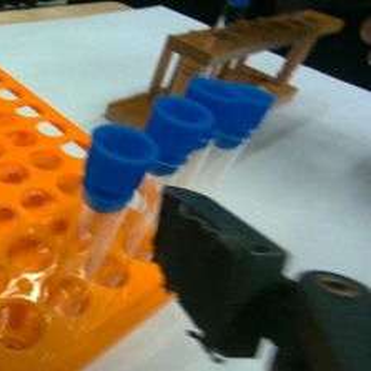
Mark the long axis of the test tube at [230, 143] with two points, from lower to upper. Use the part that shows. [199, 191] and [264, 90]
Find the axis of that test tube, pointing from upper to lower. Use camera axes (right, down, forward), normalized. [-0.36, 0.67, 0.65]
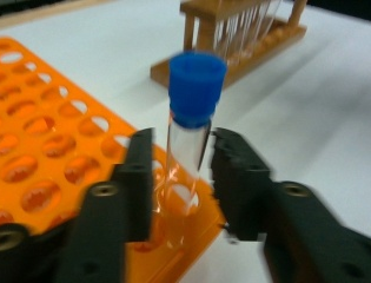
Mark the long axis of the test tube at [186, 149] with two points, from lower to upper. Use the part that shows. [172, 246] and [201, 53]
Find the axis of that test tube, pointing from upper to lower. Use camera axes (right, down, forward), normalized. [-0.10, 0.72, 0.68]
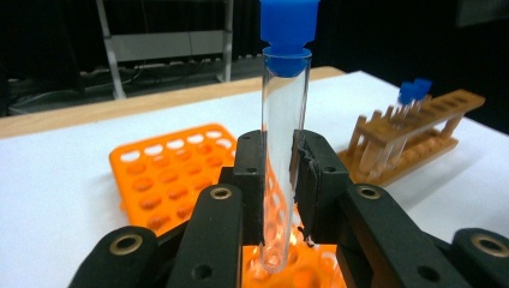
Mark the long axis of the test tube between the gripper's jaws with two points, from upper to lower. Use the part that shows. [286, 47] and [274, 273]
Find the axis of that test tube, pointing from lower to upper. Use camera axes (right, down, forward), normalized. [0.00, -0.88, -0.48]
